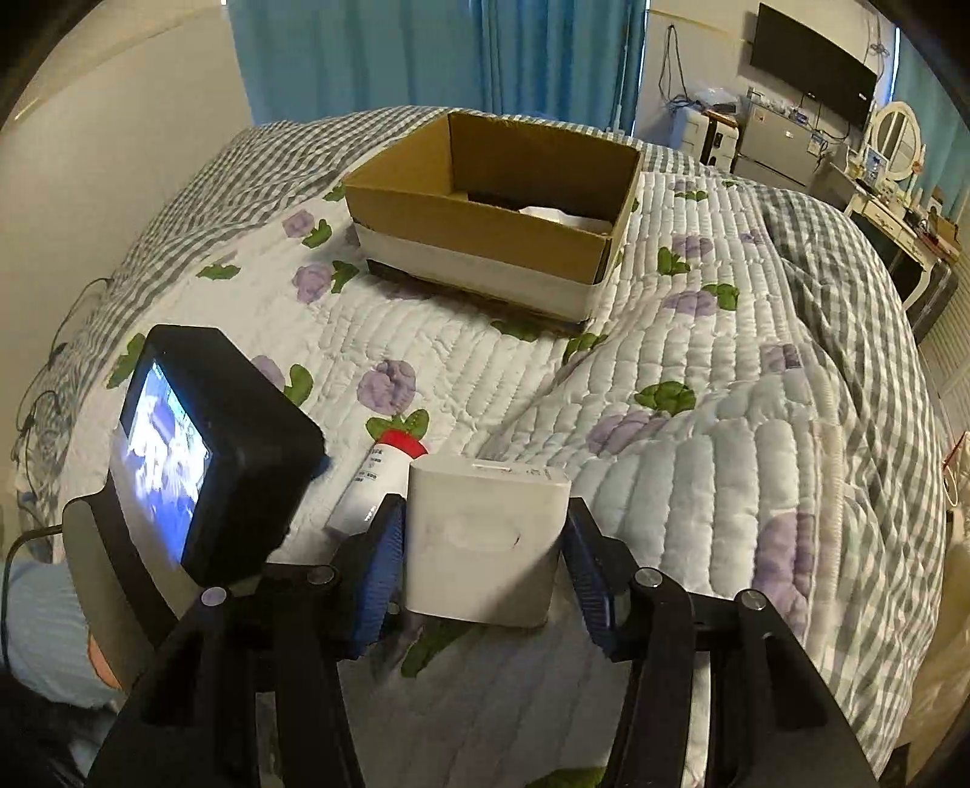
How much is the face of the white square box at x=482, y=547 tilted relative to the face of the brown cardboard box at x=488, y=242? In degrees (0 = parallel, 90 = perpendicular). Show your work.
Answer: Normal (right, down, forward): x=-0.02, y=-0.04, z=-1.00
Other normal: x=-0.37, y=0.78, z=-0.50
Result: 61°
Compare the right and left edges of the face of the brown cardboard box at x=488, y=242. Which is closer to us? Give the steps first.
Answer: Normal (right, down, forward): x=-0.37, y=0.78, z=-0.50
Result: right
